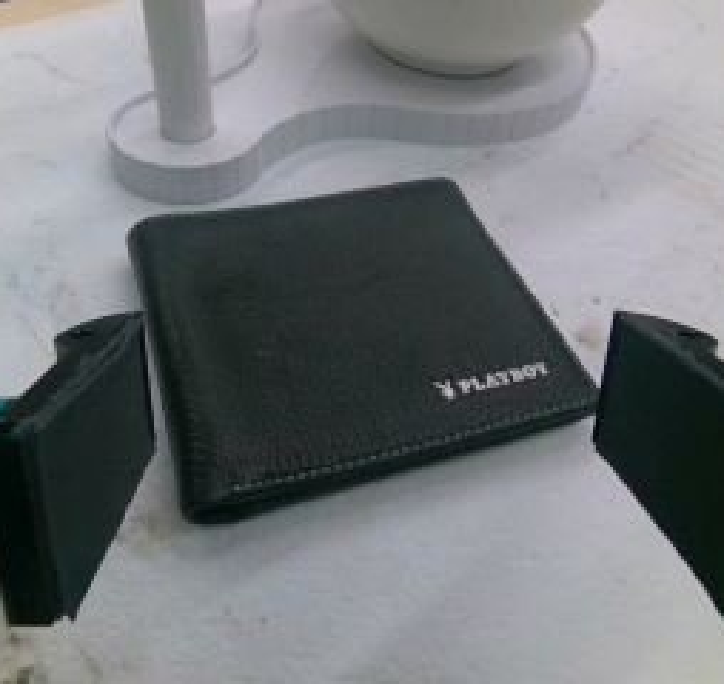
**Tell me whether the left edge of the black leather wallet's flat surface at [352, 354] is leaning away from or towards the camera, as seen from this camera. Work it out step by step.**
Normal (right, down, forward): [0.13, -0.62, -0.77]
Result: Towards.

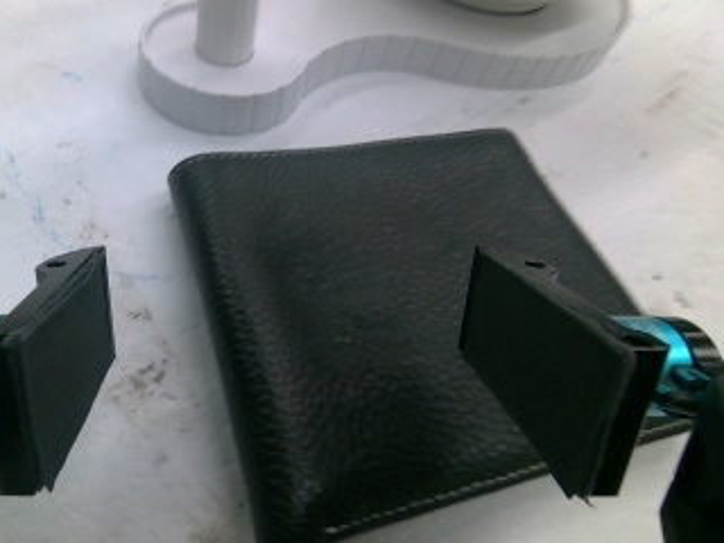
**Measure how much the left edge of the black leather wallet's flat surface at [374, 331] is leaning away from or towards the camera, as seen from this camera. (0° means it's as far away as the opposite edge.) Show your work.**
Normal (right, down, forward): [0.33, -0.53, -0.79]
Result: 23 degrees towards.

